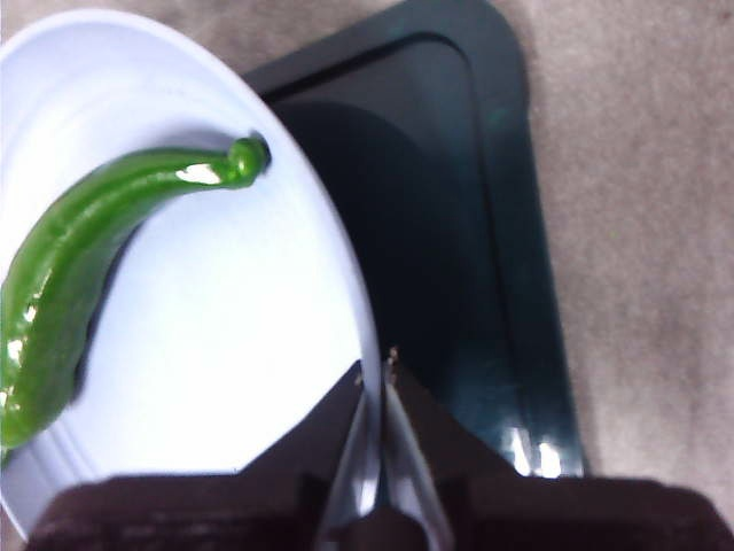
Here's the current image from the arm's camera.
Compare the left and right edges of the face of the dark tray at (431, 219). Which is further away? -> left
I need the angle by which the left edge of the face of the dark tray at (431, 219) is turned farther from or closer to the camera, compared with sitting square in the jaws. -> 30 deg farther
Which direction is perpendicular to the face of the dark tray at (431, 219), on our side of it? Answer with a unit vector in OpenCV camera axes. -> [-0.51, 0.06, -0.86]
